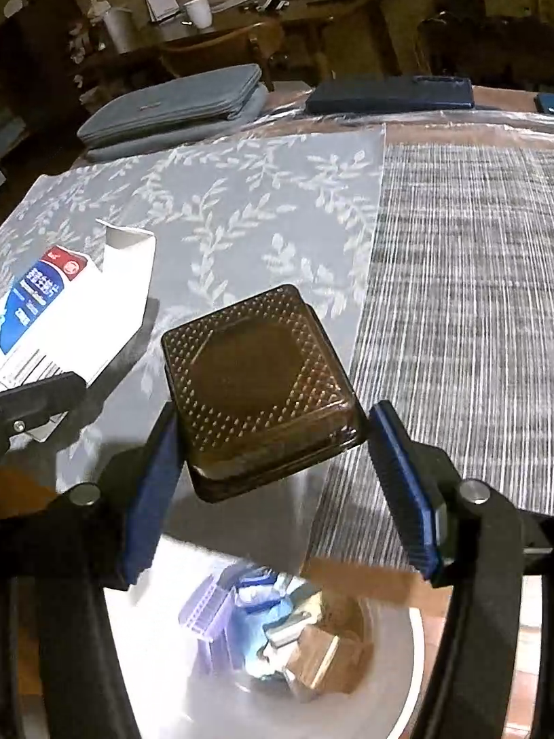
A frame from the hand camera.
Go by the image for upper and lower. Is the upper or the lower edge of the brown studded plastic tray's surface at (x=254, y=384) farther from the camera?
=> Upper.
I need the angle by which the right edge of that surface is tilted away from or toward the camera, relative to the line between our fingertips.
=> 4 degrees toward.
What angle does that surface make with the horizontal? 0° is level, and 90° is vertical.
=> 10 degrees.
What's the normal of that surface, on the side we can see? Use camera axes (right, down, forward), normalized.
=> (-0.07, -0.50, -0.86)
